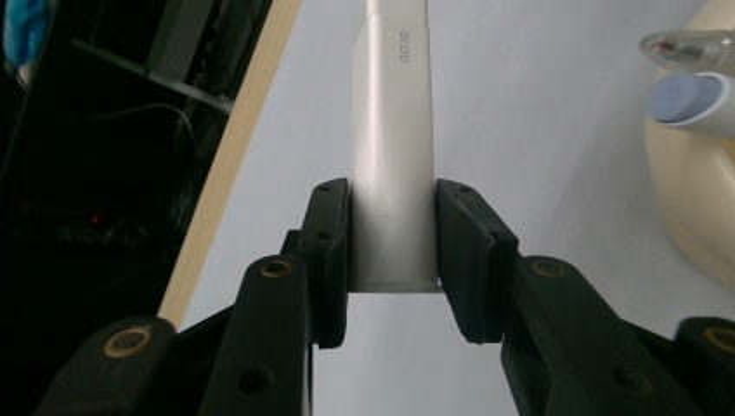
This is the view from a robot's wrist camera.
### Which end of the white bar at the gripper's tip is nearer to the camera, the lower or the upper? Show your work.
Ends: upper (392,0); lower (395,292)
Axis, lower to upper (right, down, forward): (0.00, -0.98, 0.19)
Result: the lower end

